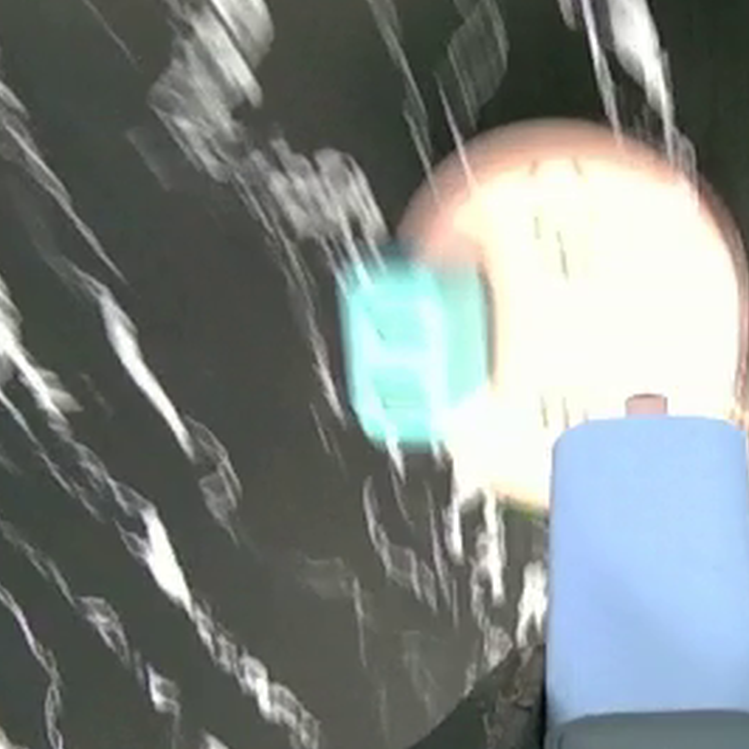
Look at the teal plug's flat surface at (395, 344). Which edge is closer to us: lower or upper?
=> The upper edge
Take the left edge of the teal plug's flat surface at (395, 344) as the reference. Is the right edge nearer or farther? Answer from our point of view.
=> Nearer
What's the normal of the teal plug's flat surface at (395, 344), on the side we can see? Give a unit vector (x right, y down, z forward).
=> [-0.36, 0.21, -0.91]
